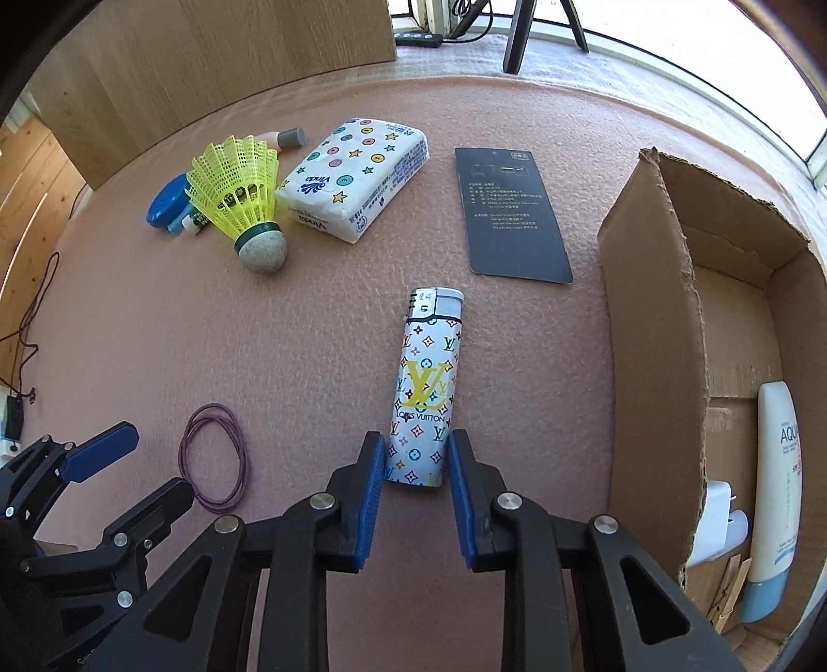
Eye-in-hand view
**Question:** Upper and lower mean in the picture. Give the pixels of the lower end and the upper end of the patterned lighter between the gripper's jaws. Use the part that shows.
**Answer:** x=413, y=486 and x=435, y=286

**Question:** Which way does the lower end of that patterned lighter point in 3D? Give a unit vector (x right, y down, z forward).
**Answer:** x=-0.12, y=0.94, z=-0.32

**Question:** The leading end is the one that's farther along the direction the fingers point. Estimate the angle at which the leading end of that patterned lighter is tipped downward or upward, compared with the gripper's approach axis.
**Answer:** 60° upward.

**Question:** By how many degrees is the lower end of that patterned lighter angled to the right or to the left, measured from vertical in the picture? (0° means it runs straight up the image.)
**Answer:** 6° to the left.

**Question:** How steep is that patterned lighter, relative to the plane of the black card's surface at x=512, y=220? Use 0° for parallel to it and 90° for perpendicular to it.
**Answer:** 1°.

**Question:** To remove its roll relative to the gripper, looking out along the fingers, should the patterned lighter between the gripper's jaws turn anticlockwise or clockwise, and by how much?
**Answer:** Turn it 7° anticlockwise.

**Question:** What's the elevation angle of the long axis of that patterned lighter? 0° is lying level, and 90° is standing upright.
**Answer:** 1°.

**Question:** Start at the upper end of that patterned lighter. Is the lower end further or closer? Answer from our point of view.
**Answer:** Closer.

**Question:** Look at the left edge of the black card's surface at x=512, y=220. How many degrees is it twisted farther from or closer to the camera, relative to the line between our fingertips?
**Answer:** 7° farther from the camera.

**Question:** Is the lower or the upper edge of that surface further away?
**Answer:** The upper edge.

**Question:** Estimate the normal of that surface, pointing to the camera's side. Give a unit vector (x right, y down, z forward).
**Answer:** x=-0.13, y=-0.32, z=-0.94

